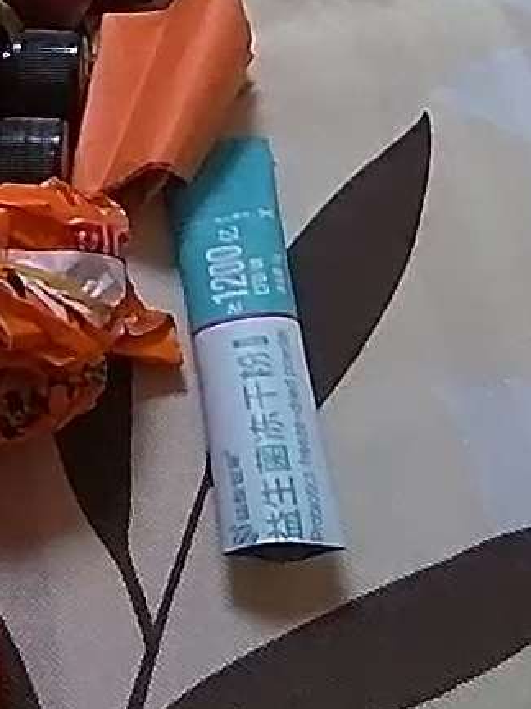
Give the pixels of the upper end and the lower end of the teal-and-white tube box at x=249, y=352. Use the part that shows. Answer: x=214, y=141 and x=284, y=561
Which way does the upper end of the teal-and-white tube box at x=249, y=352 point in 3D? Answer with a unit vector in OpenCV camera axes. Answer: [-0.15, -0.84, 0.53]
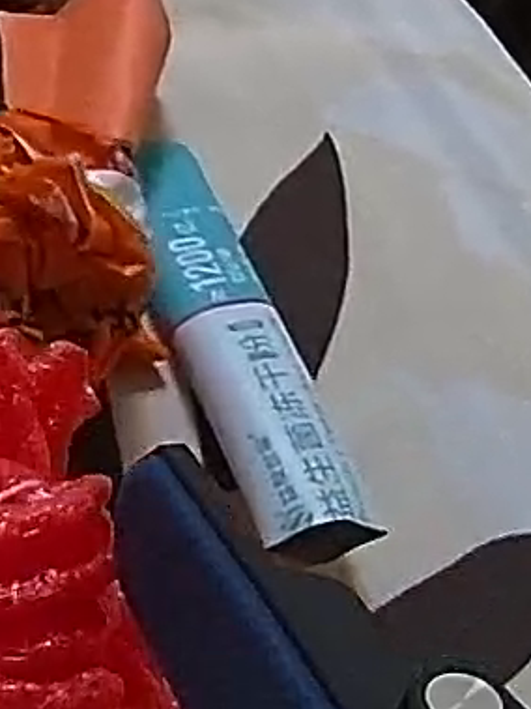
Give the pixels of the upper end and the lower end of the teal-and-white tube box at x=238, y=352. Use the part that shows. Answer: x=143, y=142 and x=321, y=565
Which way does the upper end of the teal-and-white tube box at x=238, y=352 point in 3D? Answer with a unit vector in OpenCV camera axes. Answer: [-0.34, -0.71, 0.62]
